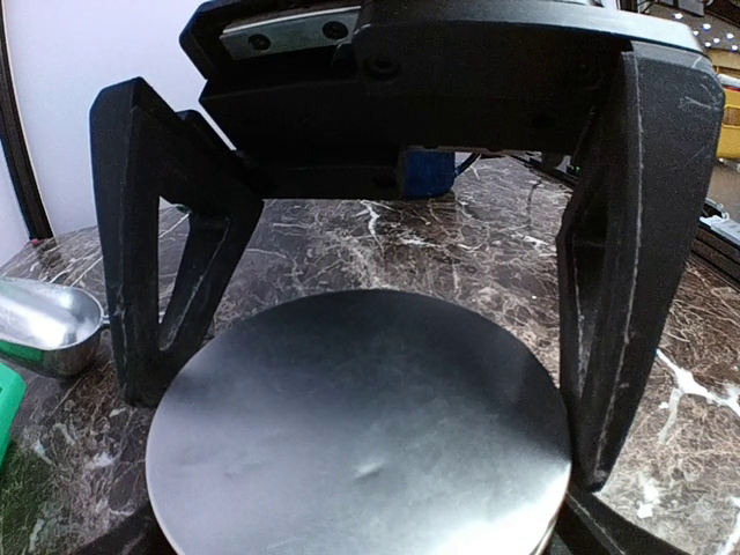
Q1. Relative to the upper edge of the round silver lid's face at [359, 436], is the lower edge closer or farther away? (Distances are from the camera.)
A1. Closer.

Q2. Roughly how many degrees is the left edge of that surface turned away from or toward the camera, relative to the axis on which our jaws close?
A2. 3° away.

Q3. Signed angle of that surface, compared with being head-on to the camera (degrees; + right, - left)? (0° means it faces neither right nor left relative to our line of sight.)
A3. -5

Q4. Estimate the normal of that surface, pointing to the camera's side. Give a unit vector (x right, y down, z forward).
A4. x=-0.06, y=-0.81, z=-0.59

